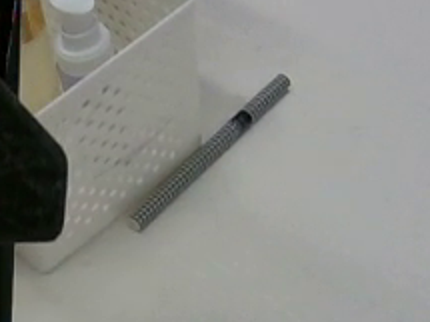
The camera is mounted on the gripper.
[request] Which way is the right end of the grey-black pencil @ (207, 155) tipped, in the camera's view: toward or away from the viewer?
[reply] Away from the viewer.
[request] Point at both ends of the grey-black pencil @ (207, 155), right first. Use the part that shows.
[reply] (288, 78) and (132, 226)
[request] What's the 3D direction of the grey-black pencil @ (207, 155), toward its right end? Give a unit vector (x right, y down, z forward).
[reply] (0.61, -0.60, 0.52)
